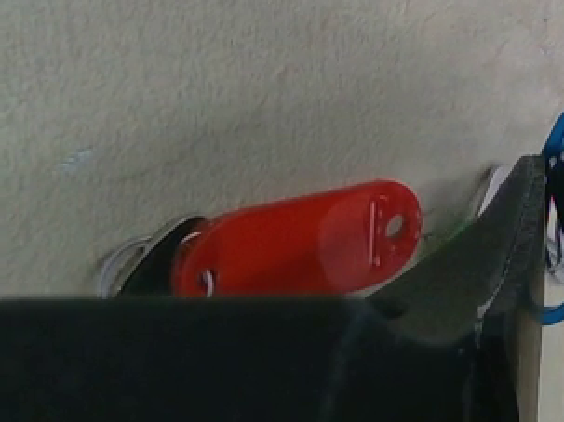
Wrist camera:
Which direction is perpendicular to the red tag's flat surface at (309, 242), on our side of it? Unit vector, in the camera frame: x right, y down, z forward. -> x=0.49, y=0.21, z=-0.84
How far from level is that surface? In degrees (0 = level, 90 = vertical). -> 4 degrees
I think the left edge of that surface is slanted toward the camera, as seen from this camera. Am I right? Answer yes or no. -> yes
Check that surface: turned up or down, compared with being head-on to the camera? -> down
